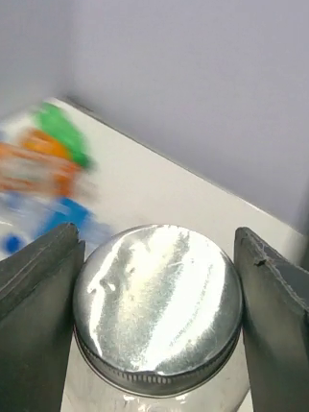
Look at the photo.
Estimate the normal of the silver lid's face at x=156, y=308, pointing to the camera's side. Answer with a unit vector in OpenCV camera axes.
x=-0.04, y=-0.64, z=-0.77
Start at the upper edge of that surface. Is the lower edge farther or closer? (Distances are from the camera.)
Closer
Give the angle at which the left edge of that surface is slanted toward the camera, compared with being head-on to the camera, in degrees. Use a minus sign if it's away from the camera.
-2
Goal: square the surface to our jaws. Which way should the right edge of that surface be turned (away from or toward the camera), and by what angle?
0°
